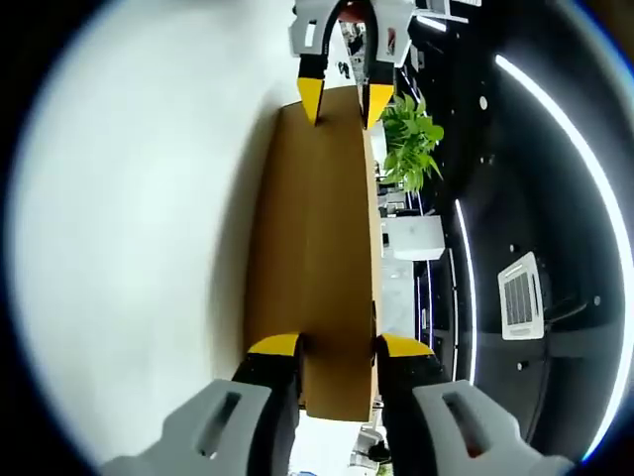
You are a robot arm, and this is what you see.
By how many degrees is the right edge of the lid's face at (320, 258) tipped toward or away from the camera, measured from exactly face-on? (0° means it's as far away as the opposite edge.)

Toward by 21 degrees

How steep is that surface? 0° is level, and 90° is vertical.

89 degrees

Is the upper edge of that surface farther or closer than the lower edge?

Farther

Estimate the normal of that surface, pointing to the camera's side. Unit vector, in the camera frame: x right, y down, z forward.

(-0.36, -0.34, -0.87)

